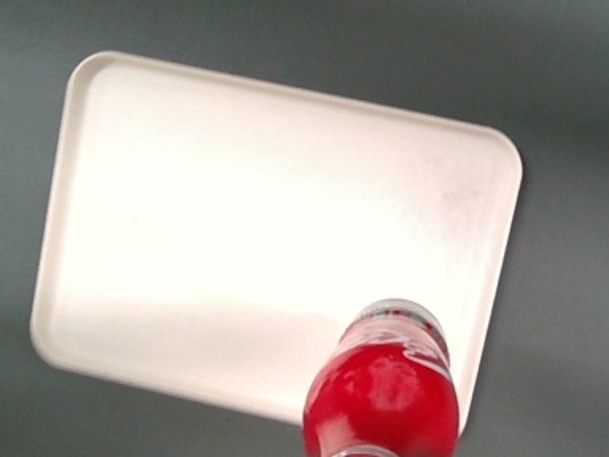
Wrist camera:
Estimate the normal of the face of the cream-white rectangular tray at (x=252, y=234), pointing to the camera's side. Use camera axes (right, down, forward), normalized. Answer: x=-0.21, y=-0.01, z=-0.98
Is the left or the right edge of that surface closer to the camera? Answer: right
